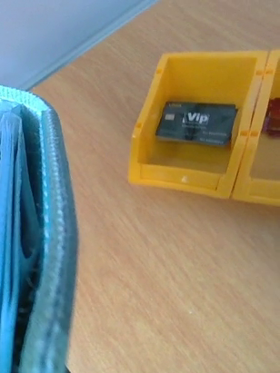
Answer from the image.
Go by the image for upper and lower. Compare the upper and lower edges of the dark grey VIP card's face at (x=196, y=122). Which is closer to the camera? Lower.
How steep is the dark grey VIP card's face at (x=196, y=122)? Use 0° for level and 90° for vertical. 4°.
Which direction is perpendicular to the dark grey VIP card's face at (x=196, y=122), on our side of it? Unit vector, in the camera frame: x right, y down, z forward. (-0.08, -0.43, -0.90)
